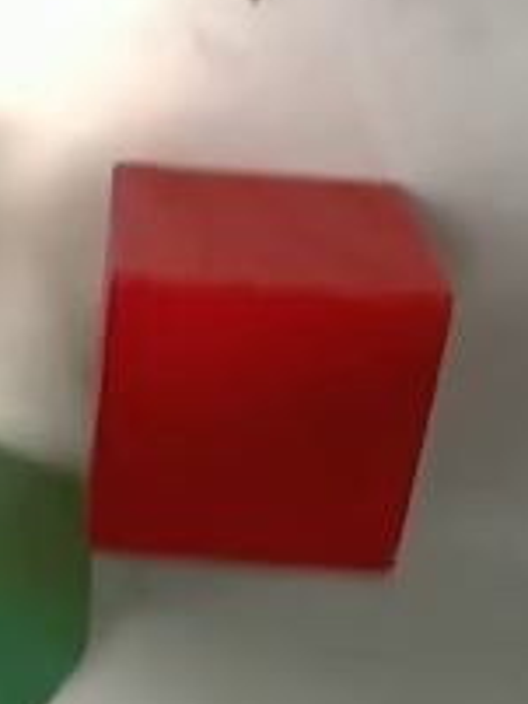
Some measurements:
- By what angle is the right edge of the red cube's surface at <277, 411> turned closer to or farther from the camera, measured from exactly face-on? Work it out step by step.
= Normal (right, down, forward): (0.11, 0.38, -0.92)
Result: Farther by 7°.
